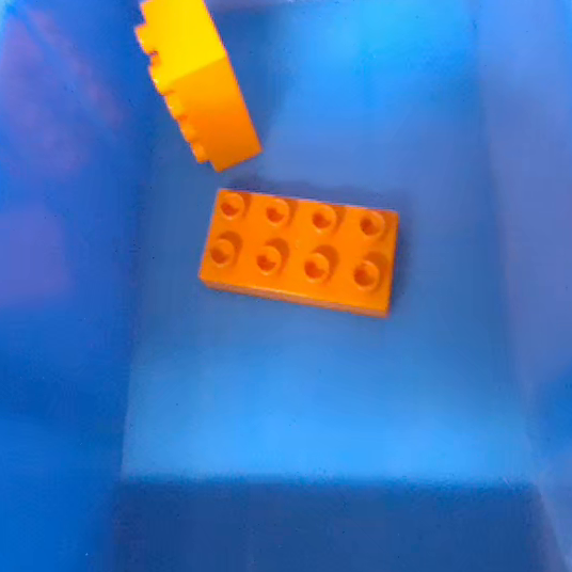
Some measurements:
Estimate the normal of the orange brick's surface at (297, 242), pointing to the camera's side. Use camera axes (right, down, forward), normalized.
x=-0.12, y=-0.21, z=-0.97

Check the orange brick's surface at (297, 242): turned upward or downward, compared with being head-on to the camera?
upward

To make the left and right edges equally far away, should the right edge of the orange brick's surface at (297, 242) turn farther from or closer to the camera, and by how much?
turn it 6° farther from the camera

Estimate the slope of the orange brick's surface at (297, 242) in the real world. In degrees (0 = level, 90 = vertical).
4°

